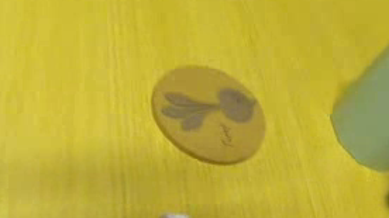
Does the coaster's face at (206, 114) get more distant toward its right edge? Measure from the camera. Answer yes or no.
yes

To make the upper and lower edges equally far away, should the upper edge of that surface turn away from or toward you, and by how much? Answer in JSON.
{"turn": "toward", "degrees": 37}

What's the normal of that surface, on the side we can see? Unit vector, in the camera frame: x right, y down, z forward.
x=0.38, y=-0.57, z=-0.73

